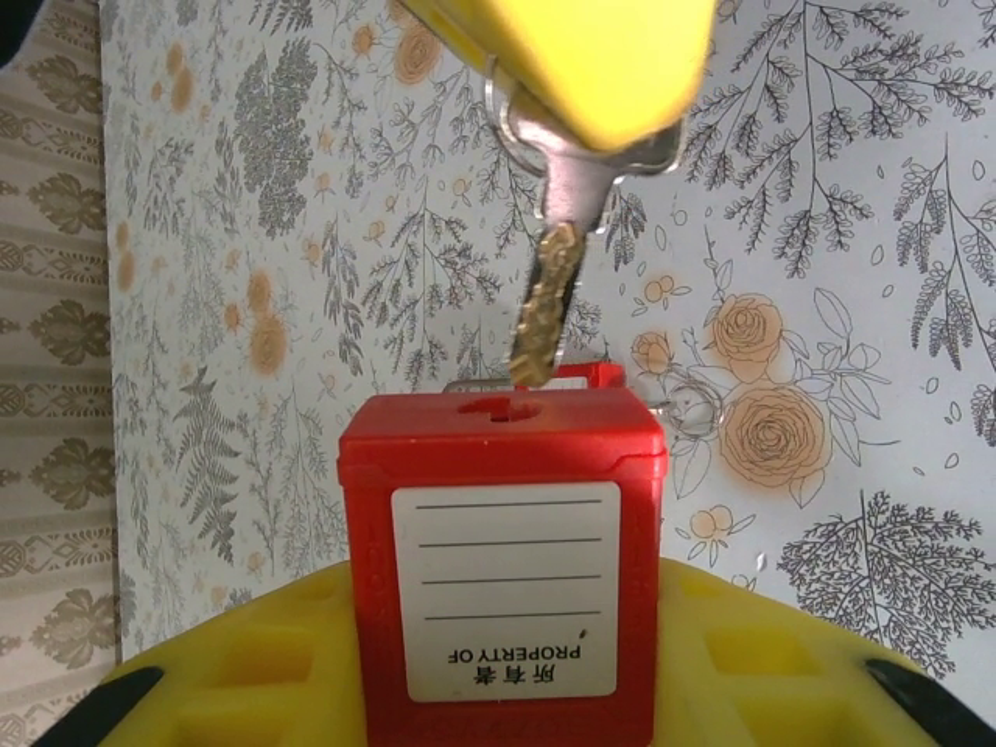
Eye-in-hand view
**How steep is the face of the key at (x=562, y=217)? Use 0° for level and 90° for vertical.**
36°

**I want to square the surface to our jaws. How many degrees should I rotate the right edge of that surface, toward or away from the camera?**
Turn it 1° away from the camera

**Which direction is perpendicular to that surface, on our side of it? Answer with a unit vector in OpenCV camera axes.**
x=-0.04, y=0.09, z=-0.99

